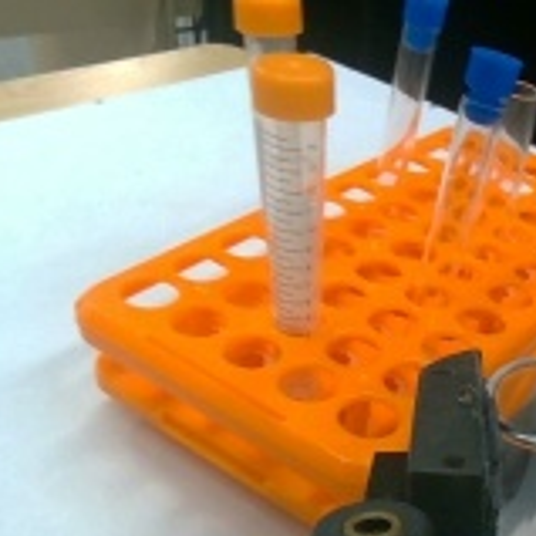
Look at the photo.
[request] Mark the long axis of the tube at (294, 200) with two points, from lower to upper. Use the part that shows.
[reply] (296, 335) and (291, 53)
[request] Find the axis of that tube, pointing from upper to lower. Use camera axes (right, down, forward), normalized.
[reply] [0.02, 0.83, 0.56]
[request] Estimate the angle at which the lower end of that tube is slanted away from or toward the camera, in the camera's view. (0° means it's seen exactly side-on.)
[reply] 30° away.
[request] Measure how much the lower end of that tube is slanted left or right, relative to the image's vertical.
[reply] 1° right.
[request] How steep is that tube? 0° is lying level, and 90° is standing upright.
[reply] 87°.
